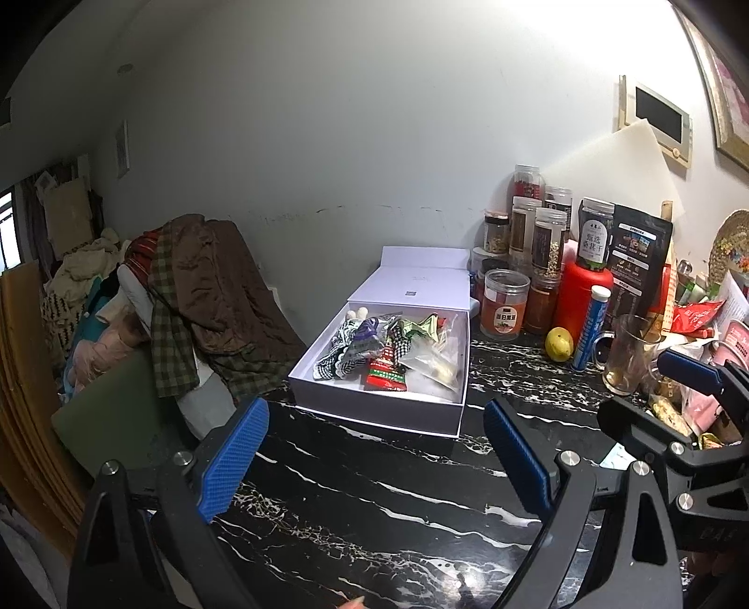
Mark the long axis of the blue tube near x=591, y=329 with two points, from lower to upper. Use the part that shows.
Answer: x=576, y=370 and x=603, y=286
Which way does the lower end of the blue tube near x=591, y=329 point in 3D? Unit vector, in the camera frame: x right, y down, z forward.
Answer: x=0.05, y=0.89, z=0.45
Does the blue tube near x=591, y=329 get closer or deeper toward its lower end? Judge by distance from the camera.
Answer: deeper
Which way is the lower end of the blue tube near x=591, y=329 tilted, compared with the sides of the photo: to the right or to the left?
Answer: left
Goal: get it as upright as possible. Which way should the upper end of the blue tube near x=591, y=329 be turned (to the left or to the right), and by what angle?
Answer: 0 deg
